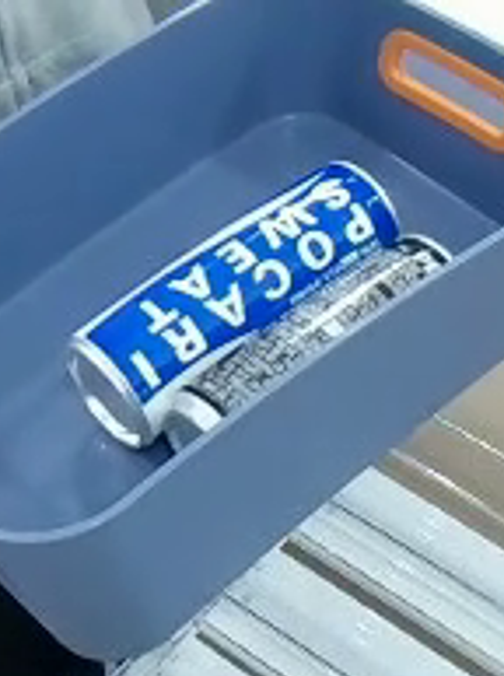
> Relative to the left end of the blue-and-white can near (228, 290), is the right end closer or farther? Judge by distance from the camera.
Farther.
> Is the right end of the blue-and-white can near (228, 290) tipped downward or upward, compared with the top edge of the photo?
Up.
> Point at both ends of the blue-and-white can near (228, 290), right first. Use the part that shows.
(379, 185) and (83, 403)
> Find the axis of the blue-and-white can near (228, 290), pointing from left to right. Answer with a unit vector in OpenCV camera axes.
x=0.73, y=-0.56, z=0.40
